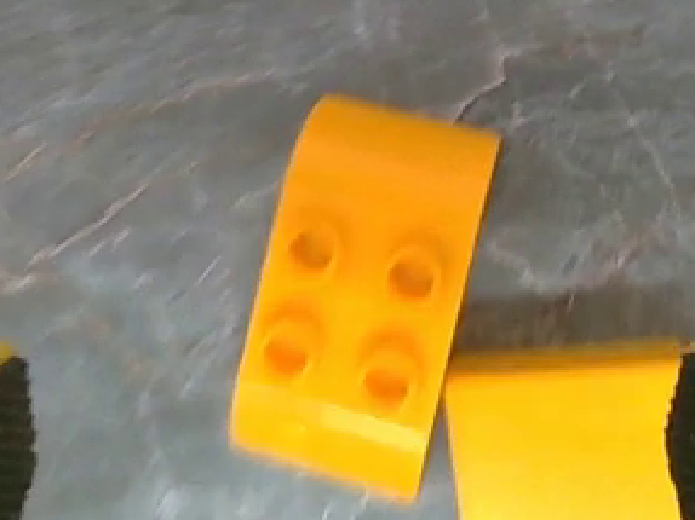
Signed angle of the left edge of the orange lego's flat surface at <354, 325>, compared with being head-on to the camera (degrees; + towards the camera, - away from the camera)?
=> -10
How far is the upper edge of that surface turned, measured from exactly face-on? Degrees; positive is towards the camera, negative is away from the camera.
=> 11
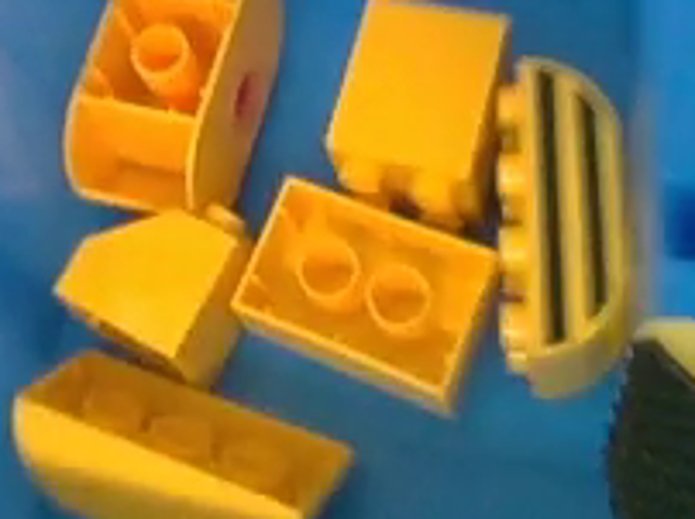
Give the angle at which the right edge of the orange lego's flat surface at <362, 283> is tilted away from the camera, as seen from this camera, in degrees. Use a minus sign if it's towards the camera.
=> -10
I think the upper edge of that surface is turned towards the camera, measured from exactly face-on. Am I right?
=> No.
